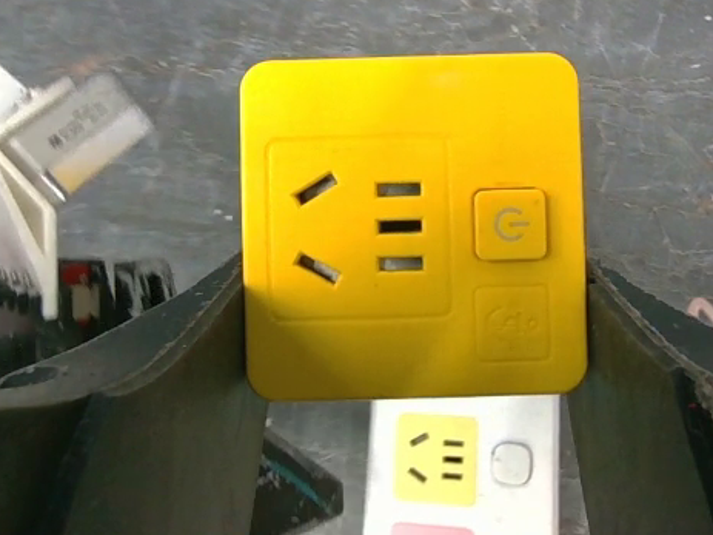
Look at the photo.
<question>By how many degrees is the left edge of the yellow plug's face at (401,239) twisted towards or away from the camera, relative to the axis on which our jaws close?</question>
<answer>0°</answer>
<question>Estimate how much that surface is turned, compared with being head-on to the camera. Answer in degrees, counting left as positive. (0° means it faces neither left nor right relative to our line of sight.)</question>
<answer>2</answer>
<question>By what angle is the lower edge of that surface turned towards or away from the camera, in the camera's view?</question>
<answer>2° away from the camera</answer>
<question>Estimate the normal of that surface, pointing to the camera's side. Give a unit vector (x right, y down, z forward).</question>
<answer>x=-0.11, y=0.07, z=-0.99</answer>
